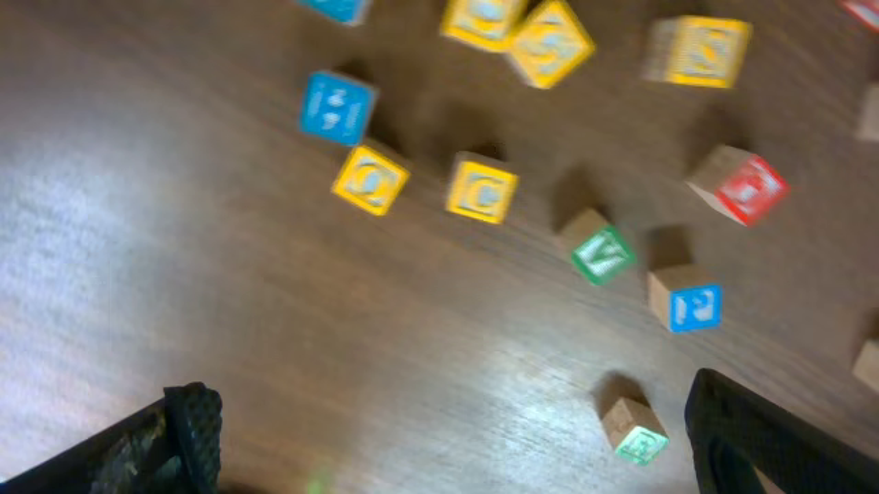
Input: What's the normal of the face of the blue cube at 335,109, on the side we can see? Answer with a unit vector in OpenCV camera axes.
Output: x=0.07, y=0.36, z=-0.93
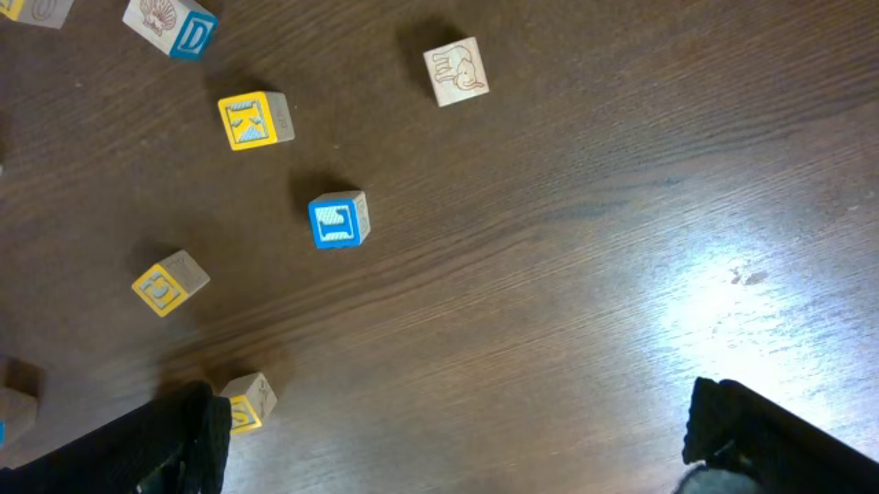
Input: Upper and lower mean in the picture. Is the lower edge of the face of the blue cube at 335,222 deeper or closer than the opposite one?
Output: Deeper.
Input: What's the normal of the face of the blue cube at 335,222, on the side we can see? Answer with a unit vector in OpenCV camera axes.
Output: x=-0.06, y=0.33, z=-0.94
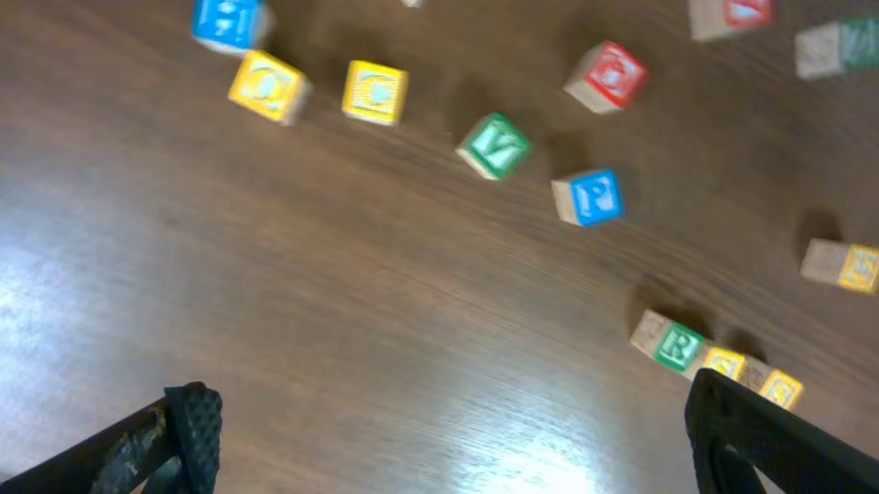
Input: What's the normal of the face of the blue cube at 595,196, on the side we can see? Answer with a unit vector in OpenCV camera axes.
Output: x=0.12, y=0.17, z=-0.98
